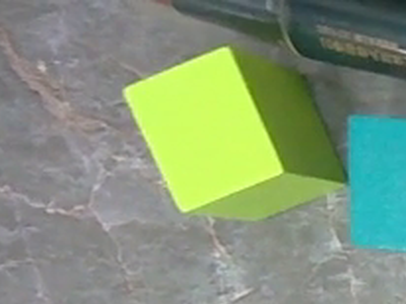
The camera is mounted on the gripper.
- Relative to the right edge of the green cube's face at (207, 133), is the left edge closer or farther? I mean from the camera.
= Farther
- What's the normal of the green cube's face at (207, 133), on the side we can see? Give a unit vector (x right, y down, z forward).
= (-0.59, -0.07, -0.81)
